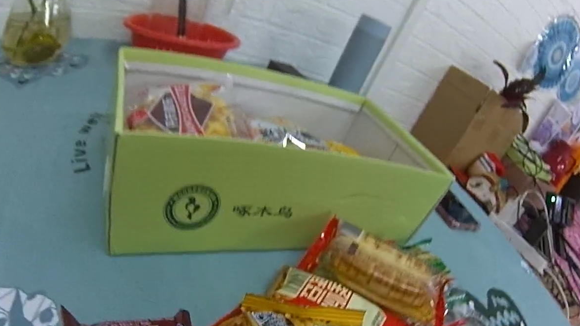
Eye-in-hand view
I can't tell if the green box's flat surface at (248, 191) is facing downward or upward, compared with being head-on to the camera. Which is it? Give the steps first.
Normal (right, down, forward): [0.38, 0.57, -0.73]
Result: downward
